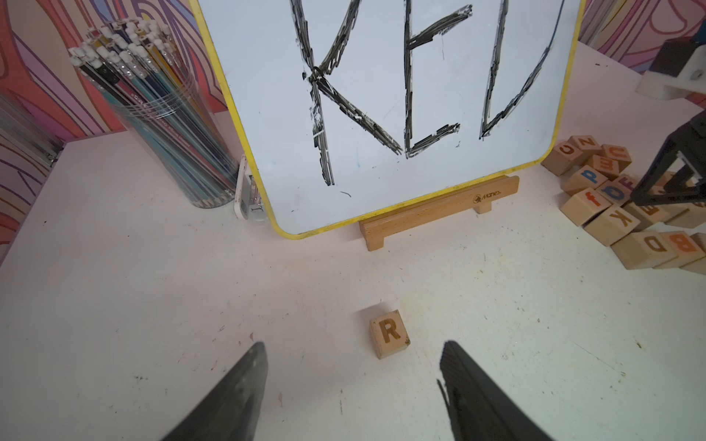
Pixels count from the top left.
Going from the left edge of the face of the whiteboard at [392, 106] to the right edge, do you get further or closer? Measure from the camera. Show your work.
Normal (right, down, forward): (0.28, 0.45, -0.85)
Result: further
